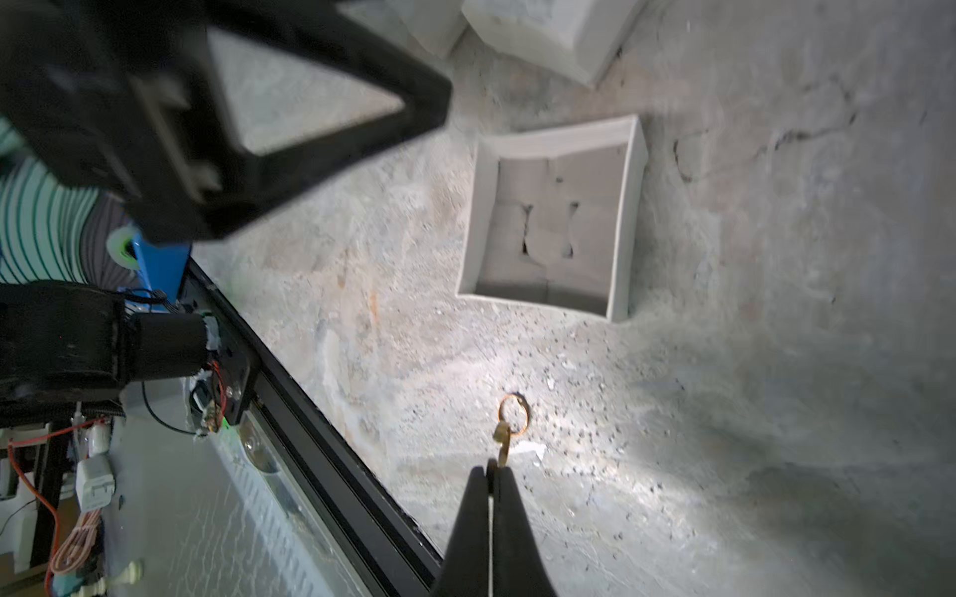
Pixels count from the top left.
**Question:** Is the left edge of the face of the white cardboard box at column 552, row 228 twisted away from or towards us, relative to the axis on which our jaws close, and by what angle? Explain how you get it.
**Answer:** Normal (right, down, forward): (-0.55, -0.10, -0.83)
Line between the fingertips: (1.00, 0.01, -0.03)
Result: Away by 32°.

